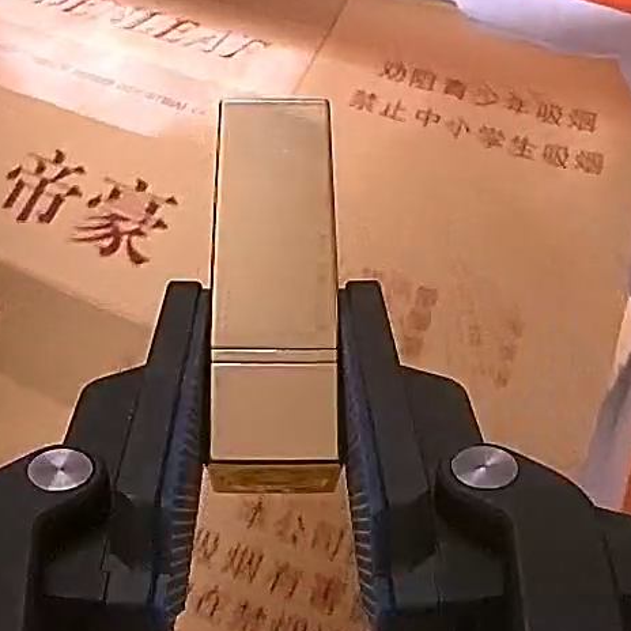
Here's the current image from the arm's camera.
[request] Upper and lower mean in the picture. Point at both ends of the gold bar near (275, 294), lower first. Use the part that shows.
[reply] (276, 490) and (274, 97)
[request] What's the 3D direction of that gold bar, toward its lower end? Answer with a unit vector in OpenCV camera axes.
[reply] [0.03, 0.94, -0.35]
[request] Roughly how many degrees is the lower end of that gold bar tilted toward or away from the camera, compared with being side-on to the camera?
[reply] 23 deg toward
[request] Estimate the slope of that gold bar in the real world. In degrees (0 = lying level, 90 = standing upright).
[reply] 4 deg
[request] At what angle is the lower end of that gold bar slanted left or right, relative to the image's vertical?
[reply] 0 deg
